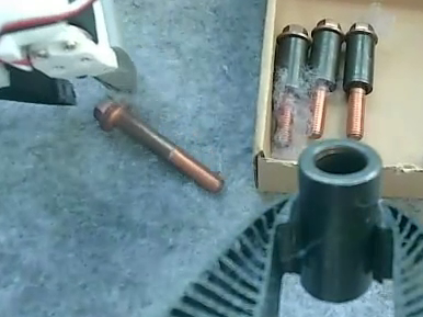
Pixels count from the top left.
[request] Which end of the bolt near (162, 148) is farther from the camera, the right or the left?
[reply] The left end.
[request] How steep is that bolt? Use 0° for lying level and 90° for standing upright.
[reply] 3 degrees.
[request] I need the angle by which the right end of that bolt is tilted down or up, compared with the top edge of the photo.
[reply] Down by 35 degrees.
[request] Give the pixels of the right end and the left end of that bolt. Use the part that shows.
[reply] (221, 189) and (99, 103)
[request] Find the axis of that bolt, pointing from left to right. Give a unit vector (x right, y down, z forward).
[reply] [0.78, 0.58, -0.24]
